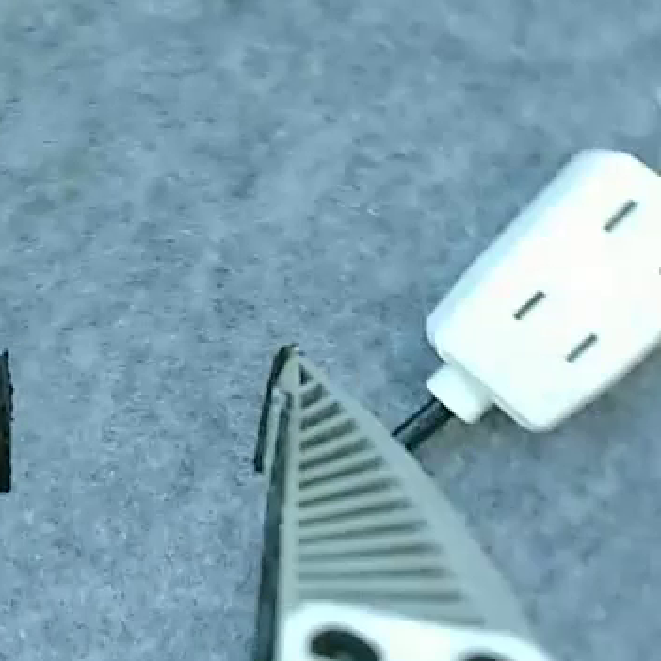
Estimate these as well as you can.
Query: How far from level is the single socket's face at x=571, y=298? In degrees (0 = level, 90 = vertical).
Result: 8 degrees
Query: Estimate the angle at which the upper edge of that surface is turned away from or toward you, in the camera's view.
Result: Toward me by 12 degrees
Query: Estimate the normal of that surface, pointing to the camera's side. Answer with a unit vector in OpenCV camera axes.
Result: [-0.05, 0.23, -0.97]
